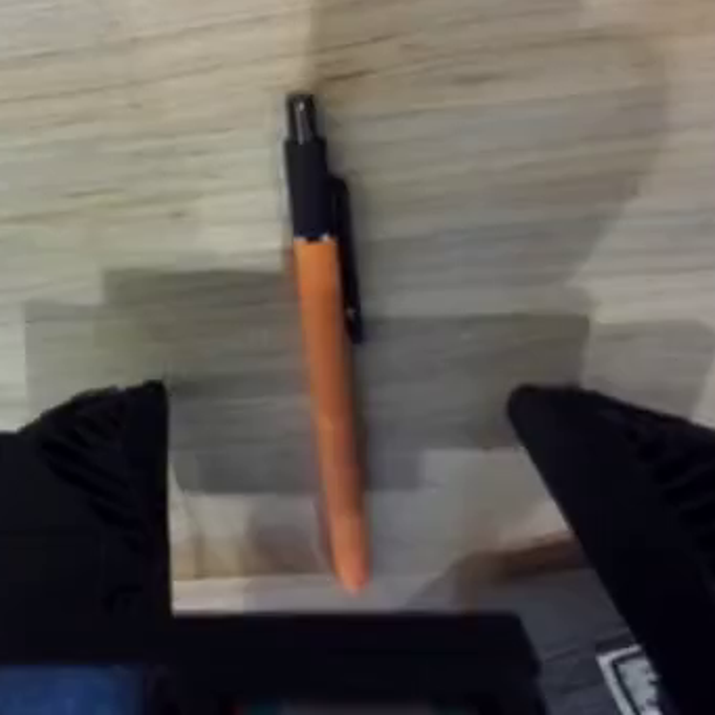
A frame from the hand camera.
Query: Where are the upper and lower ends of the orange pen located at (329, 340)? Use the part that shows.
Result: (308, 92) and (350, 590)
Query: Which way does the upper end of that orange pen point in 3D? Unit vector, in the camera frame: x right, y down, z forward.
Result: x=-0.06, y=-0.89, z=-0.45
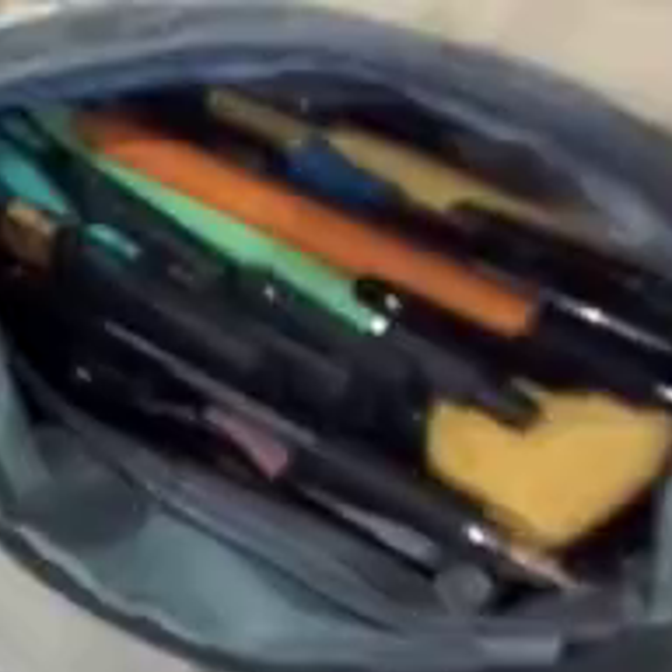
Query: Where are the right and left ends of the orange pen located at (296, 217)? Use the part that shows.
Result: (538, 324) and (77, 120)
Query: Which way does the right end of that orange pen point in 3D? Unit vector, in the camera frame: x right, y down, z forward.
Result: x=0.79, y=0.47, z=-0.39
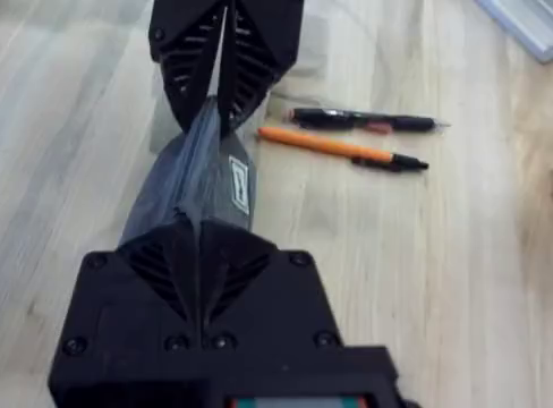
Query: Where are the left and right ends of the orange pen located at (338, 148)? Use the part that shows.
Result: (259, 129) and (426, 170)
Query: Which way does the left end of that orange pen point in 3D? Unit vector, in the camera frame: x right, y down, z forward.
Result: x=-0.95, y=-0.24, z=-0.20
